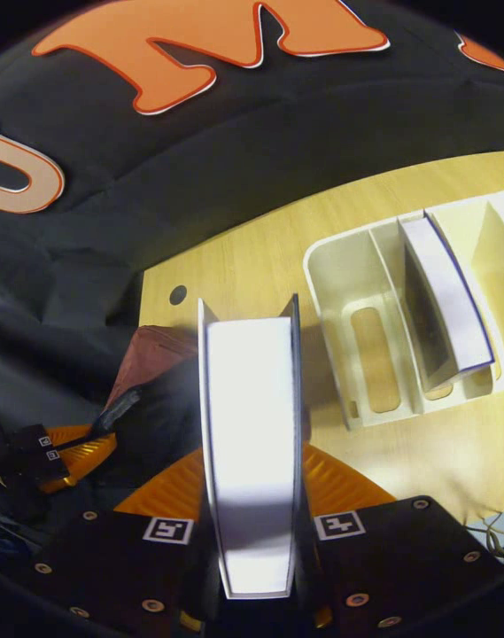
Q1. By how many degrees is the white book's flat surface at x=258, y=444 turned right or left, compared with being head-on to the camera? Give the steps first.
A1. Normal (right, down, forward): x=0.00, y=-0.24, z=-0.97
Result: Right by 1°.

